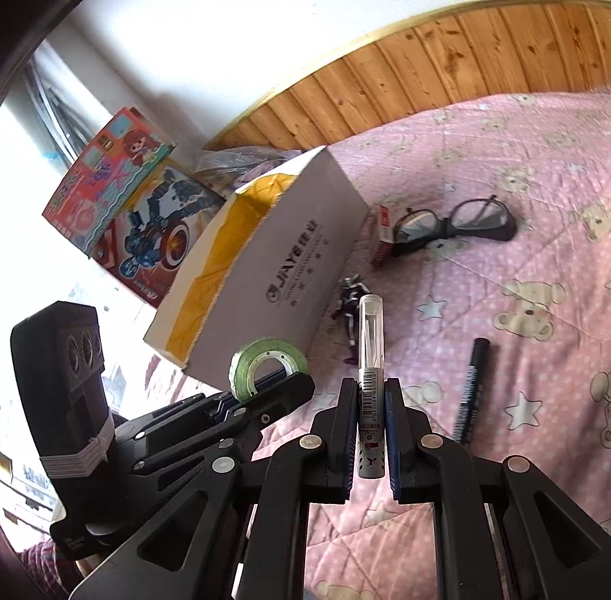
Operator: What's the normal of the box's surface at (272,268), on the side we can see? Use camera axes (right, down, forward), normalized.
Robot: (0.68, 0.01, -0.73)
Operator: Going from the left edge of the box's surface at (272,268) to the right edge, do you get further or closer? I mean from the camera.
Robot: further
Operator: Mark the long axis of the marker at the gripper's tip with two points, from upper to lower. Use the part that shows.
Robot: (373,294) and (371,478)
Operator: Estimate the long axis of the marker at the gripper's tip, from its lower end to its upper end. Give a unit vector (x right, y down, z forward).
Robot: (0.11, -0.87, 0.47)
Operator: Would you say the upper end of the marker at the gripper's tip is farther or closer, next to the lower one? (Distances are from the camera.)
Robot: farther
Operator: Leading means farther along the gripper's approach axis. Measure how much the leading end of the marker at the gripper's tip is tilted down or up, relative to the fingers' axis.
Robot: up by 49 degrees
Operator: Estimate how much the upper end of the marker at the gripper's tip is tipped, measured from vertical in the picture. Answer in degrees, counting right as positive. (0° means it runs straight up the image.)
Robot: 1
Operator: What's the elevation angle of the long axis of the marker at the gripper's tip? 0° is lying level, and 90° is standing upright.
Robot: 7 degrees
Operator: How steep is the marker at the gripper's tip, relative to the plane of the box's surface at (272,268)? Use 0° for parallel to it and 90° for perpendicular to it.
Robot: 16 degrees
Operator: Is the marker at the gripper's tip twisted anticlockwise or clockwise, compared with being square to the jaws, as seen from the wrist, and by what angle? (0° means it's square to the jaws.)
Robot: clockwise by 1 degree
